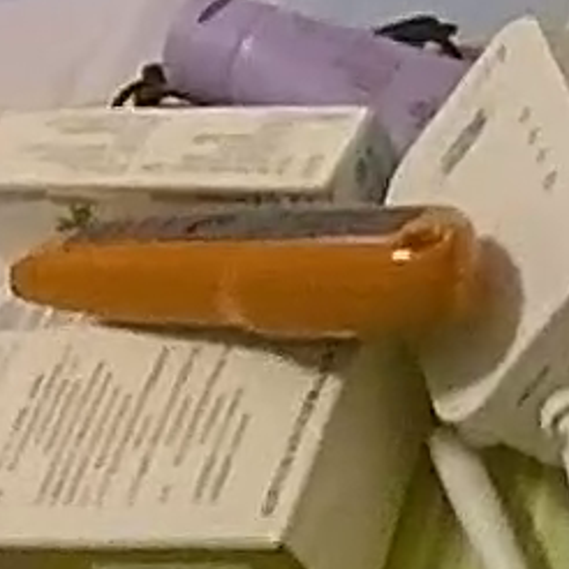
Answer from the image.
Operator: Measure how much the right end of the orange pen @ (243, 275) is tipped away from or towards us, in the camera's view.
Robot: 49 degrees towards
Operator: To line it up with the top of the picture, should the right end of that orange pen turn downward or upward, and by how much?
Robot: 0 degrees
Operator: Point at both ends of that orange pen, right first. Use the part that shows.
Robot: (477, 275) and (10, 277)
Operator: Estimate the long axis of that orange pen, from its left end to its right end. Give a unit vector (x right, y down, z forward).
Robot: x=0.69, y=0.01, z=-0.72
